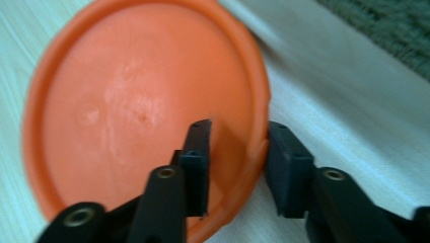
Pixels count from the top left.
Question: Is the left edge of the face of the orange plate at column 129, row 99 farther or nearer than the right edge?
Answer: Farther

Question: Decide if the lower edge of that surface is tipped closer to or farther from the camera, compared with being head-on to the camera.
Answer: Closer

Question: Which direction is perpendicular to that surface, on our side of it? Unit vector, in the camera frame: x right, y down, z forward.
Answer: [-0.21, -0.17, -0.96]

